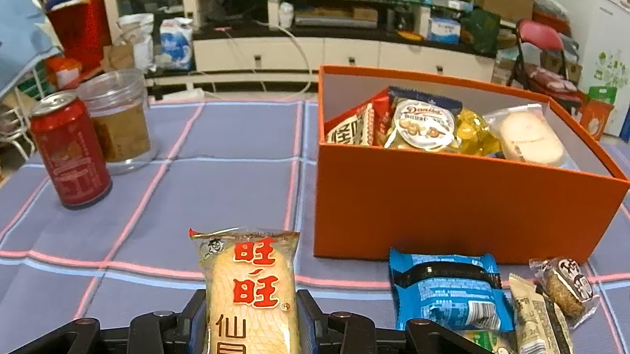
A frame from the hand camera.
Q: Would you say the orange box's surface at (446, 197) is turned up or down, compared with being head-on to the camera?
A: Down
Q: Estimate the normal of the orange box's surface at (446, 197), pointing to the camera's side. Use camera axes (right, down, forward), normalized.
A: x=-0.03, y=0.58, z=-0.82
